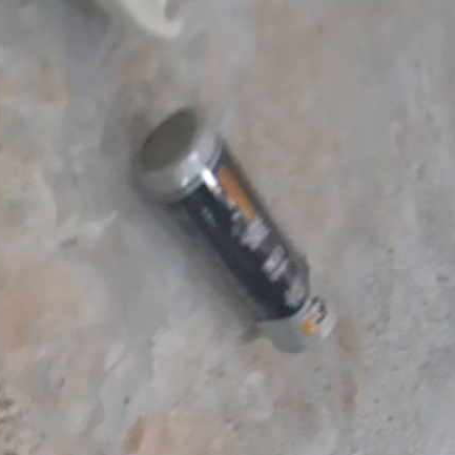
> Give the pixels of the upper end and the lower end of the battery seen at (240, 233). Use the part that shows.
(163, 119) and (316, 345)
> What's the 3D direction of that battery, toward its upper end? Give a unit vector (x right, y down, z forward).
x=-0.47, y=-0.60, z=-0.65
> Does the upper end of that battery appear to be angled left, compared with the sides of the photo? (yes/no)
Yes
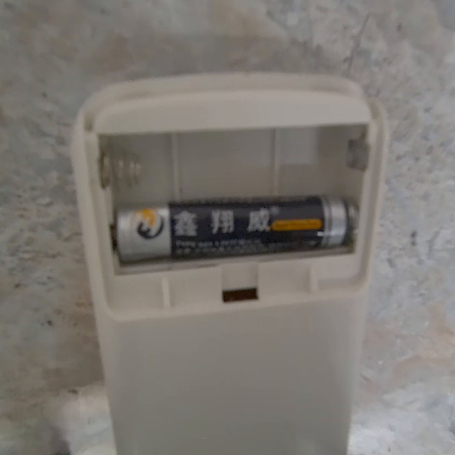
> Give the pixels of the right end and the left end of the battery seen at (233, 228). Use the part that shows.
(357, 221) and (114, 235)
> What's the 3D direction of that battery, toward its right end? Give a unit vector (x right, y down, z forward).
x=0.98, y=-0.05, z=0.18
